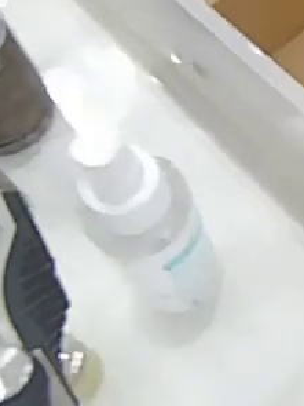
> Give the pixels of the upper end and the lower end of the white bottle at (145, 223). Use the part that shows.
(90, 132) and (200, 312)
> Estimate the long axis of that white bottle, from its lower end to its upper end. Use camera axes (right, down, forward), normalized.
[-0.28, -0.51, -0.82]
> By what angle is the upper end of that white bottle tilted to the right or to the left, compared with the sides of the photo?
Left by 32 degrees
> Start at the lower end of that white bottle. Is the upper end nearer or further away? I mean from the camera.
Nearer
